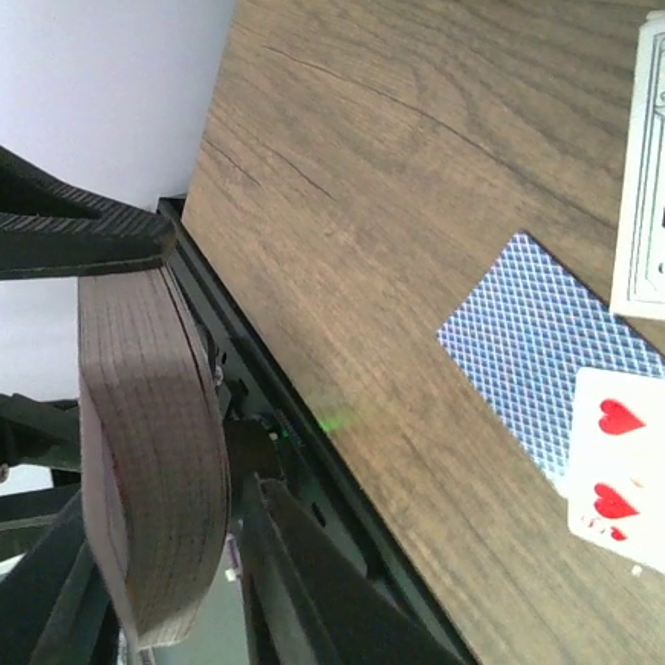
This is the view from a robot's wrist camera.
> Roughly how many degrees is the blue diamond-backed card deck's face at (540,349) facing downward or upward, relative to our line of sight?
4 deg down
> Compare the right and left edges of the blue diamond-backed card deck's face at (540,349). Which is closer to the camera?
right
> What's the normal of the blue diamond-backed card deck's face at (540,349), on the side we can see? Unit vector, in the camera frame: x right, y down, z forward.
x=-0.80, y=0.03, z=-0.60
